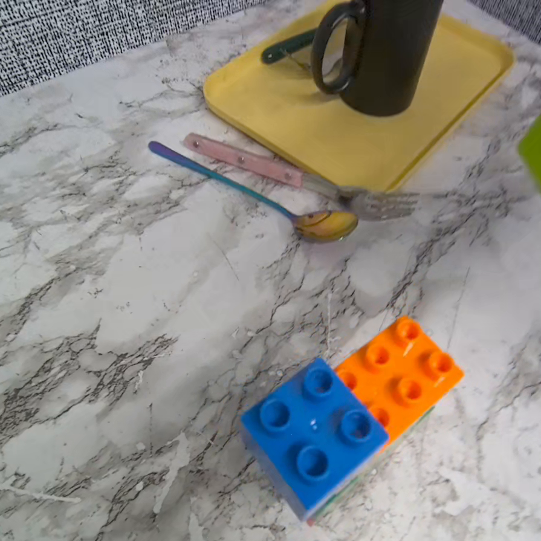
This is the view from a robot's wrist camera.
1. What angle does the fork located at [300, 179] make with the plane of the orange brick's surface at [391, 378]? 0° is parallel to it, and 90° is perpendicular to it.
3°.
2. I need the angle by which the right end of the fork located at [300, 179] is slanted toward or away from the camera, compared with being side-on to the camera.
Toward by 10°.
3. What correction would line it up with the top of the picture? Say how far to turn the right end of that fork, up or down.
Turn it up by 20°.
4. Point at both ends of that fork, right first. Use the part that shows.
[411, 219] and [184, 138]
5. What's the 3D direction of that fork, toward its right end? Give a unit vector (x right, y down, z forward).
(0.93, 0.32, -0.16)
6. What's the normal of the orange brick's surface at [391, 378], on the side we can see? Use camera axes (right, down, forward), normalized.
(0.13, -0.61, -0.78)
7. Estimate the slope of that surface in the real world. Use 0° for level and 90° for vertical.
4°.
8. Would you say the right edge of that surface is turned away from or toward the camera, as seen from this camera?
Away.
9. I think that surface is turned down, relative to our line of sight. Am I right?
No.
